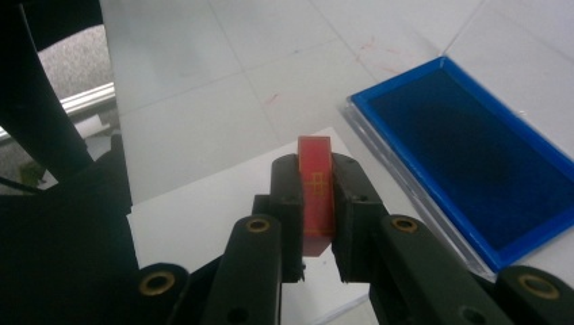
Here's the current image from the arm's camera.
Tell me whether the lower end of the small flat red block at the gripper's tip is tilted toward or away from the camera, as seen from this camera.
Toward the camera
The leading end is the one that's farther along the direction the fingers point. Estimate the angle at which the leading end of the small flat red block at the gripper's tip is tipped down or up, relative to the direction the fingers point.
45° up
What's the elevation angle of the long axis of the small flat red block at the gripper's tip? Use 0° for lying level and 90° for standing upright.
2°
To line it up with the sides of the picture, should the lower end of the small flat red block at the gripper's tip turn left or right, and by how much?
Turn it 2° left
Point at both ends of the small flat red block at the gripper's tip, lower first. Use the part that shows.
(319, 256) and (316, 135)
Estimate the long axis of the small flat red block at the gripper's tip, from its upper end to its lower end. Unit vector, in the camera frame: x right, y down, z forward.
[-0.02, 0.89, -0.46]
